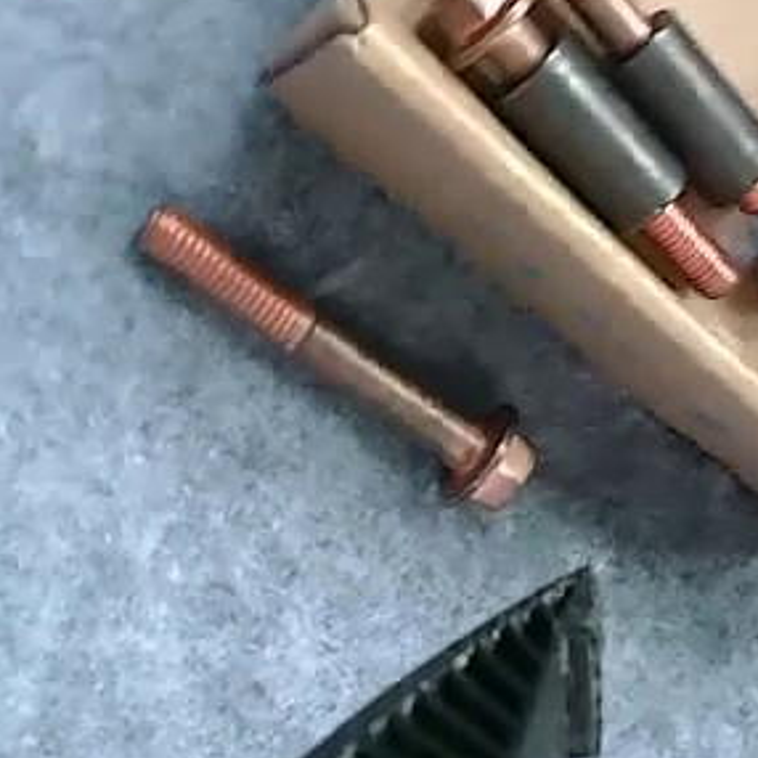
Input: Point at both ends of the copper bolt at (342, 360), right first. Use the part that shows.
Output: (524, 484) and (142, 224)
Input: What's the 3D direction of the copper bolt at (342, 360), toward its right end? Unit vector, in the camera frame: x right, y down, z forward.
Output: [0.80, 0.56, 0.24]
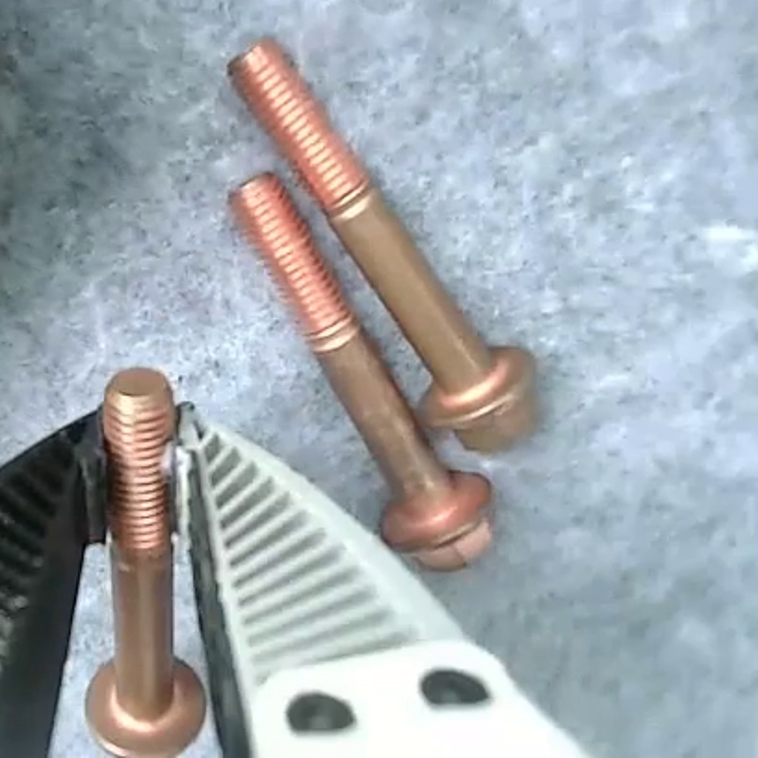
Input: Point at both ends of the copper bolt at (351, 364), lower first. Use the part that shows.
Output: (465, 563) and (247, 181)
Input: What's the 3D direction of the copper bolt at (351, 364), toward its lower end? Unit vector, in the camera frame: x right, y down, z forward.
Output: [0.43, 0.80, 0.41]
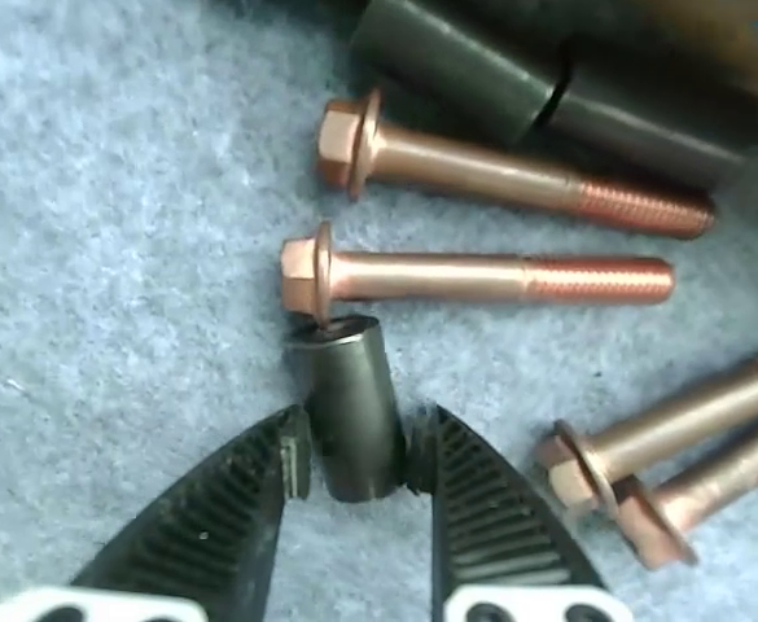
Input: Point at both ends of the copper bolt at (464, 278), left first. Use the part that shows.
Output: (280, 272) and (674, 284)
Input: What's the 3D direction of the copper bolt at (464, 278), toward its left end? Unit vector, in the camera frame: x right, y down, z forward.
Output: [-1.00, -0.03, -0.10]
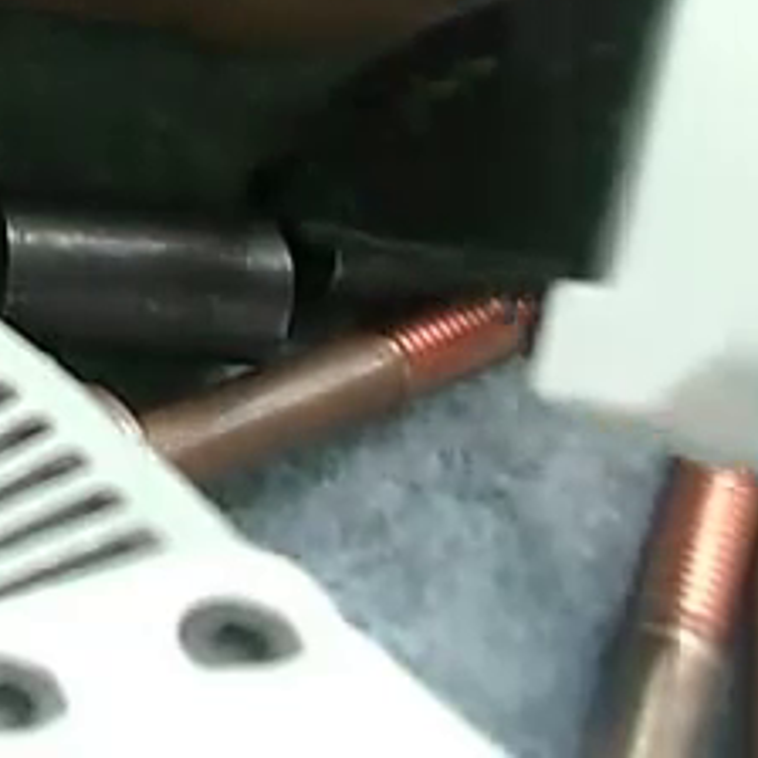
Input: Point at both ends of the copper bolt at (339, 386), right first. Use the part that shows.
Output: (535, 310) and (153, 457)
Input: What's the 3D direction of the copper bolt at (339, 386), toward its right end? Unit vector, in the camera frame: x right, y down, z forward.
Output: [0.71, -0.32, 0.62]
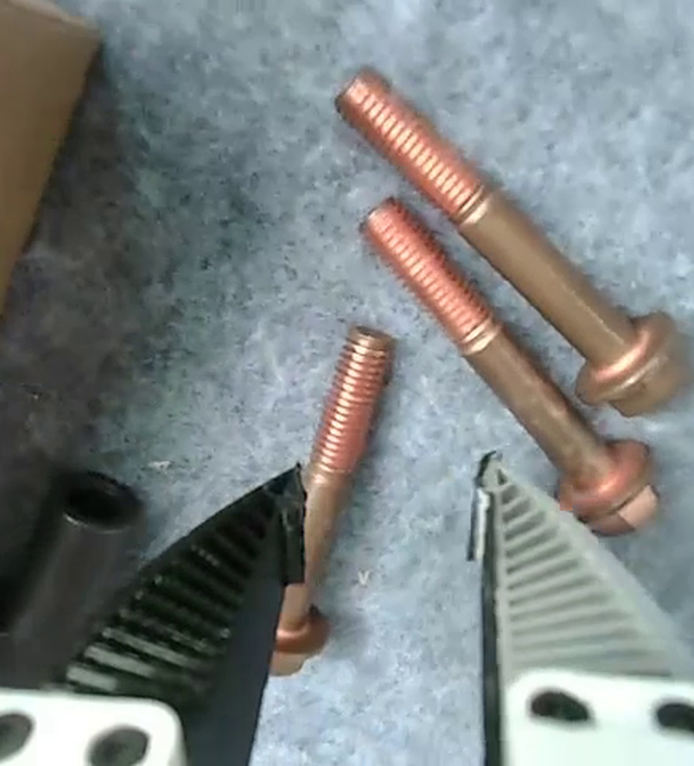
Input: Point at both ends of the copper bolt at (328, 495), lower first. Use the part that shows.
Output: (287, 677) and (366, 328)
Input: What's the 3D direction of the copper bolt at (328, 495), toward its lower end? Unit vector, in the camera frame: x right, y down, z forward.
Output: [-0.20, 0.90, 0.38]
